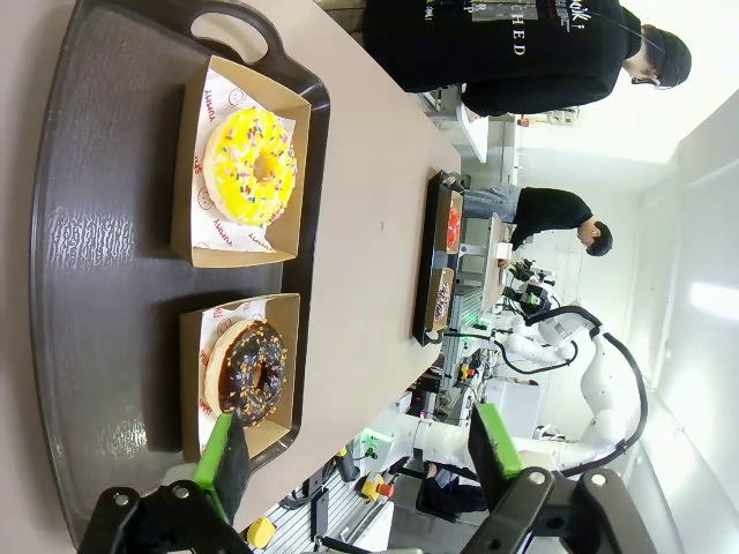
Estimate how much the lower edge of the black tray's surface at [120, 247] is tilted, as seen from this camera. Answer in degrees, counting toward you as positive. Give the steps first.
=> Normal (right, down, forward): [0.91, 0.13, -0.40]
Result: -6
